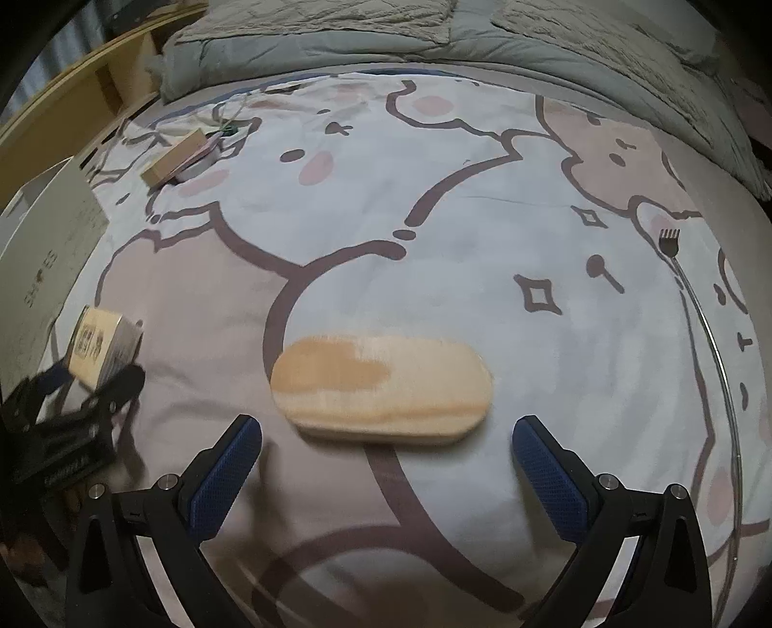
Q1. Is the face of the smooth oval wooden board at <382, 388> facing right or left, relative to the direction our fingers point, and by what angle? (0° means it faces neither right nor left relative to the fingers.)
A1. left by 3°

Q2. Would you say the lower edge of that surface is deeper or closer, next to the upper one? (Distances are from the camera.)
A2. closer

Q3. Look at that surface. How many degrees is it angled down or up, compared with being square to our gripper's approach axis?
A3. up by 41°

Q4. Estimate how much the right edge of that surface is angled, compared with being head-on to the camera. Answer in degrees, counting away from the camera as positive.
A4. -3

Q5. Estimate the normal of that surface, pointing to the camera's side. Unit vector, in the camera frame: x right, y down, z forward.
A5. [-0.04, -0.50, -0.86]

